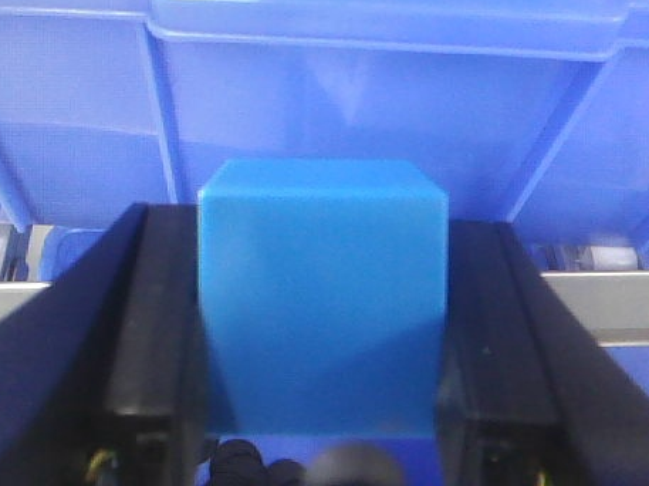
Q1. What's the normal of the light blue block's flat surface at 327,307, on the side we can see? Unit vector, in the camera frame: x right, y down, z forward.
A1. (0.05, 0.35, -0.94)

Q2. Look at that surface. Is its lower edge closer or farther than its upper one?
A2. farther

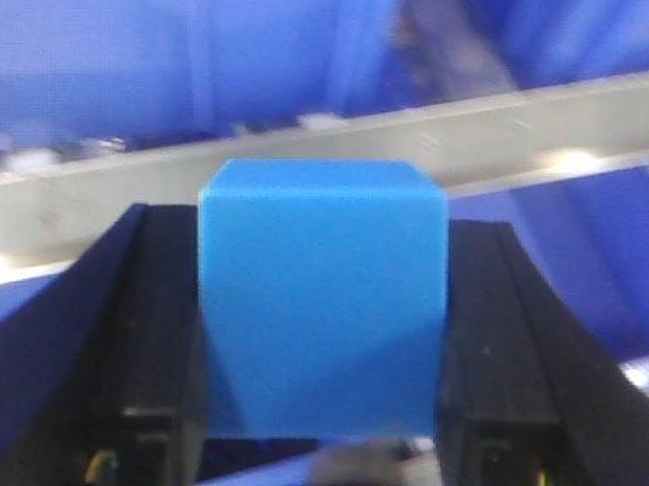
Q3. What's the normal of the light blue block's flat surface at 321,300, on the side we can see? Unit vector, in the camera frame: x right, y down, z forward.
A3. (0.04, 0.24, -0.97)

